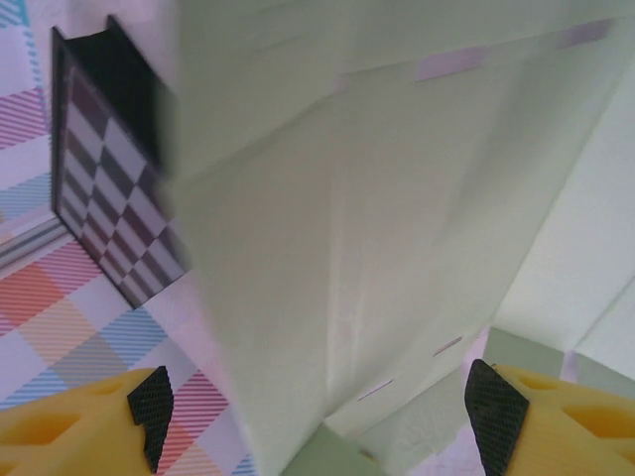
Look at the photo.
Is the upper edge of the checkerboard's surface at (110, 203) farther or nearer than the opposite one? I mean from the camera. nearer
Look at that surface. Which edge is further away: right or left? left
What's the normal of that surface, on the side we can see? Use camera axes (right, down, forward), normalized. (-0.59, 0.54, -0.60)
